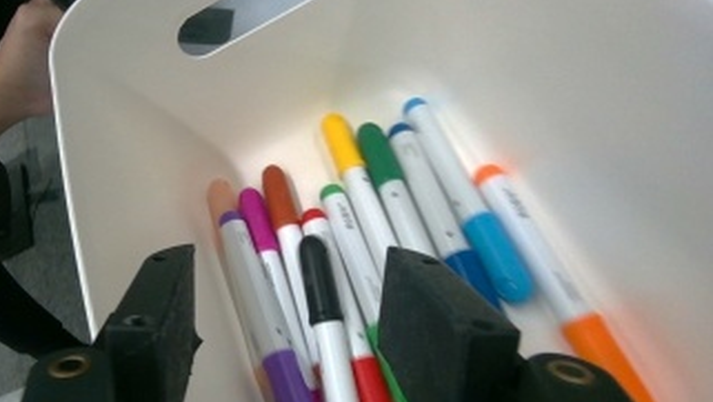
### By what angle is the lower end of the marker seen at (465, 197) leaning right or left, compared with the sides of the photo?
Right by 29 degrees.

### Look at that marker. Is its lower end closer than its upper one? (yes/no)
Yes.

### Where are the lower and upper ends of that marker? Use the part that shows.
(523, 300) and (410, 100)

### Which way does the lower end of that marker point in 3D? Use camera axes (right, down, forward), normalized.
x=0.33, y=0.78, z=-0.53

